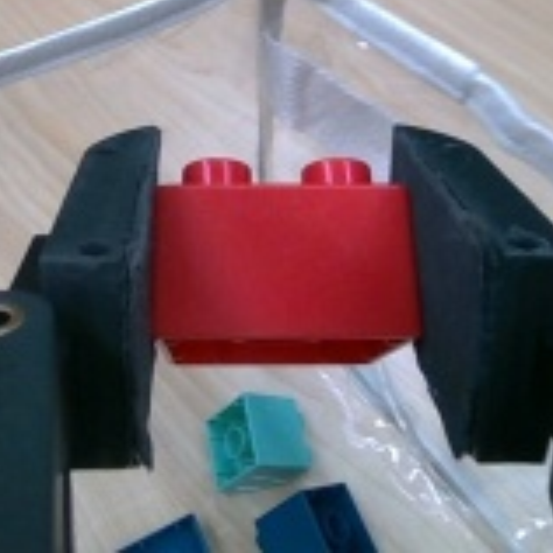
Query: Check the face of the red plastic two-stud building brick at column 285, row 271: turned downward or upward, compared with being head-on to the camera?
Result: up
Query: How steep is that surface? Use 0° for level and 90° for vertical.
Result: 21°
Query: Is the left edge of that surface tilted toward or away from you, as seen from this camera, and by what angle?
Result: toward by 8°
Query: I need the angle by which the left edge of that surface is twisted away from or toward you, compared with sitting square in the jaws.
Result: toward by 2°
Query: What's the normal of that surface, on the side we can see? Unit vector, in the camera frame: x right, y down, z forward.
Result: [0.13, -0.17, -0.98]
